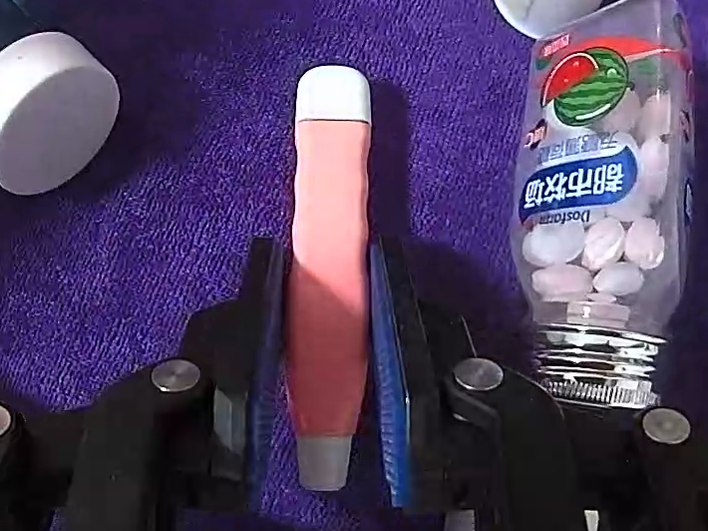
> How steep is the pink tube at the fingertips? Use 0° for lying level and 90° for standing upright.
2 degrees
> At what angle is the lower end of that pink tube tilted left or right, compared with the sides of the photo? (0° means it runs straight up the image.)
Left by 2 degrees
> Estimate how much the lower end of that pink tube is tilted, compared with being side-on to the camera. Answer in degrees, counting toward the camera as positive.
9
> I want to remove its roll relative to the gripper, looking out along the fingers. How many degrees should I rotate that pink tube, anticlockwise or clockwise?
Turn it anticlockwise by 3 degrees
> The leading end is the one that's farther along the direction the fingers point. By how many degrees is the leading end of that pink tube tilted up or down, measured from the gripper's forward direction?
Up by 51 degrees
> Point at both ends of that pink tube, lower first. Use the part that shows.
[320, 491] and [338, 66]
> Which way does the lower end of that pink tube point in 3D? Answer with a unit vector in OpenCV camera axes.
(-0.03, 0.99, -0.16)
